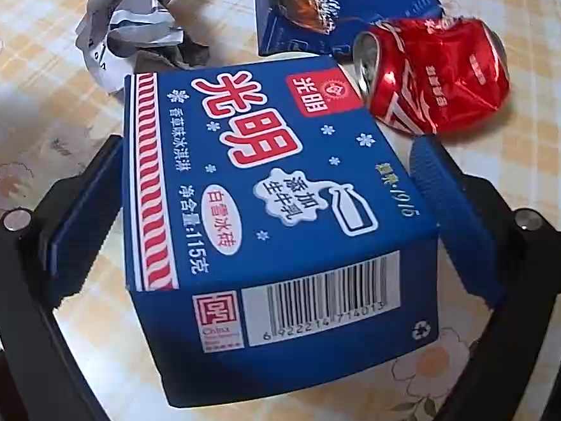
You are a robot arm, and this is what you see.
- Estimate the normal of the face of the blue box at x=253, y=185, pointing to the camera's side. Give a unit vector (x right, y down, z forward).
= [0.08, -0.60, -0.80]
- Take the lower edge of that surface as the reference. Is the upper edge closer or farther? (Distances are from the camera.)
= farther
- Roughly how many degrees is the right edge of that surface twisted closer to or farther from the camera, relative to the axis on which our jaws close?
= 4 degrees farther
